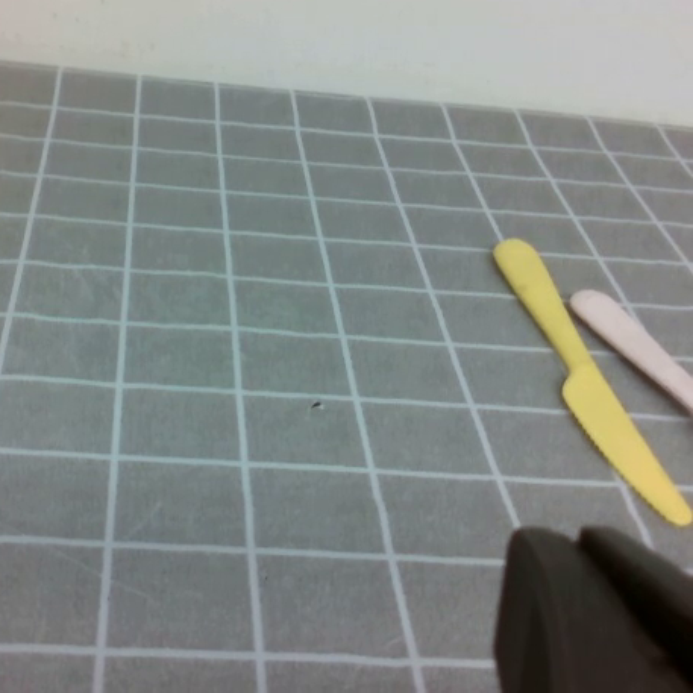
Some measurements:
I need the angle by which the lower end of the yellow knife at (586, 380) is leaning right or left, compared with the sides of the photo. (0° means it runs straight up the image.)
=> Right by 29 degrees
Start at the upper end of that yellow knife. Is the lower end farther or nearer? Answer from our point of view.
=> Nearer
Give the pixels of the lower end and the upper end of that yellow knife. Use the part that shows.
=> (669, 532) and (508, 238)
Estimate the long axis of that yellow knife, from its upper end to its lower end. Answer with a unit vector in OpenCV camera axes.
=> [0.24, 0.74, -0.62]
